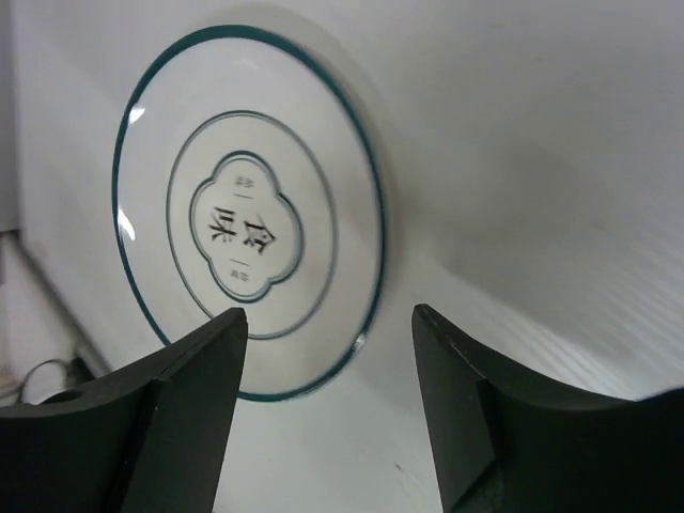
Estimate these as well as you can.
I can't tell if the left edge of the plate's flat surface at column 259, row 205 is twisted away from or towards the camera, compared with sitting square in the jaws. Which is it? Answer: away from the camera
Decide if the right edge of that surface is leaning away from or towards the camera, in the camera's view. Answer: towards the camera
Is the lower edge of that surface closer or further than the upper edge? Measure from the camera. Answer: further
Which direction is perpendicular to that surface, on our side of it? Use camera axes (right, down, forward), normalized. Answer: x=-0.61, y=0.25, z=-0.76
